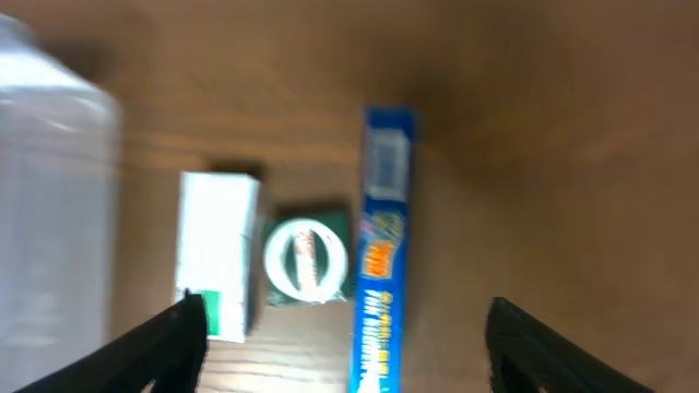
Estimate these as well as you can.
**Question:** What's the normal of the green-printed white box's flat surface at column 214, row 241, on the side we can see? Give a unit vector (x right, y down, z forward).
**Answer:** (-0.01, -0.10, -1.00)

